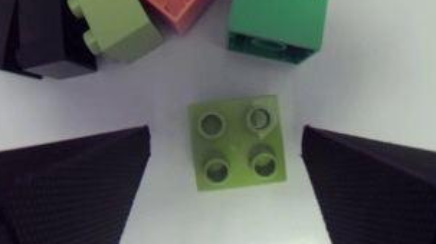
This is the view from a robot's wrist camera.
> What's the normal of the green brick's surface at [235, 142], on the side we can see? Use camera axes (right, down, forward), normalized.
[-0.04, 0.00, -1.00]
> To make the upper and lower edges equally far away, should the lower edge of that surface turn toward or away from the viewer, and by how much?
Turn it toward the viewer by 4 degrees
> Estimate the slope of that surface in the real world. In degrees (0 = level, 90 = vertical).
2 degrees
